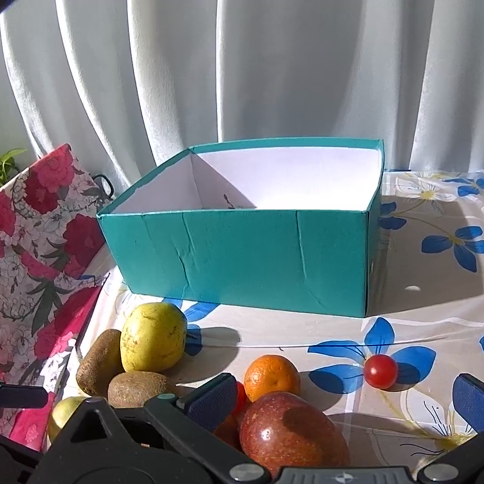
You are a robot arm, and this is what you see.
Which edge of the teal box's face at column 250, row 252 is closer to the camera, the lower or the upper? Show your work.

Normal (right, down, forward): (-0.37, 0.56, -0.74)
Result: Upper.

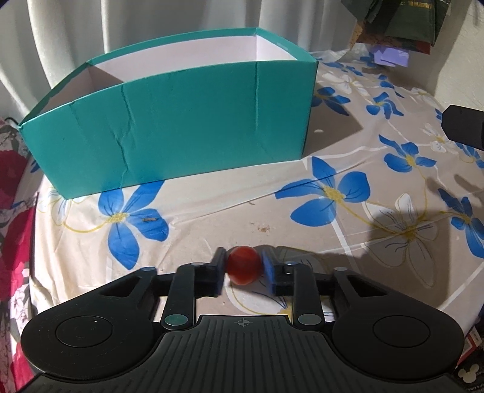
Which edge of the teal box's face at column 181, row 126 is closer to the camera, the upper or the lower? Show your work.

Normal (right, down, forward): (0.20, 0.77, -0.61)
Result: Upper.

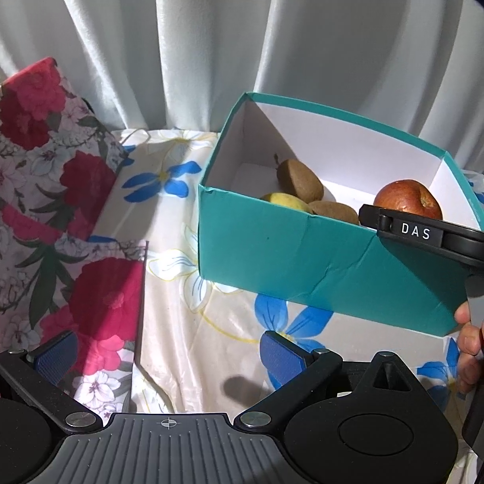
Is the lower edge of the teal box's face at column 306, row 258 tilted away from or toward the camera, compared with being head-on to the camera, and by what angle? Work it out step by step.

Normal (right, down, forward): (-0.21, 0.73, -0.65)
Result: Away by 50 degrees.

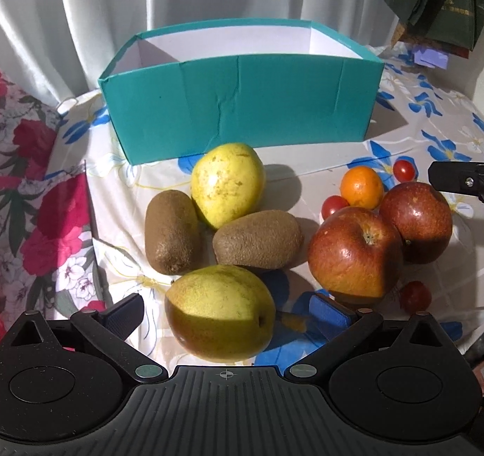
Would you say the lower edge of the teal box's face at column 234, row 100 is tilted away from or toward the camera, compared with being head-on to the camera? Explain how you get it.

Normal (right, down, forward): (0.15, 0.82, -0.54)
Result: Away.

